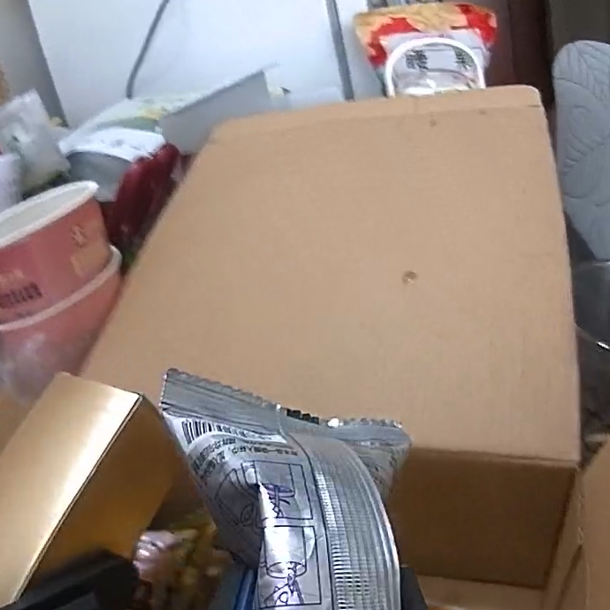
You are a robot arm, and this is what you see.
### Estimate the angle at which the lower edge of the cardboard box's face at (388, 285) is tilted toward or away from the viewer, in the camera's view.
41° toward

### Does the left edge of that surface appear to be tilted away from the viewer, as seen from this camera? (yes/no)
yes

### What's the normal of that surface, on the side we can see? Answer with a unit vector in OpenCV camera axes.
(-0.29, -0.62, -0.73)

